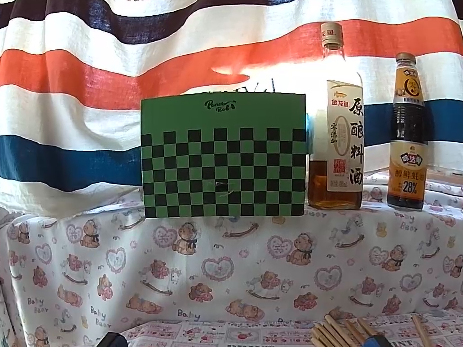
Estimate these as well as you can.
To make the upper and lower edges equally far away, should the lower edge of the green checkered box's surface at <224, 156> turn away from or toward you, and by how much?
turn it toward me by 1°

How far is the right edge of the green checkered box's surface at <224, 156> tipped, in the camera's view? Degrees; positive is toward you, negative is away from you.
4

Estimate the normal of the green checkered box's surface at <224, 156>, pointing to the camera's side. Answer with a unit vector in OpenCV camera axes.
(-0.04, 0.07, -1.00)

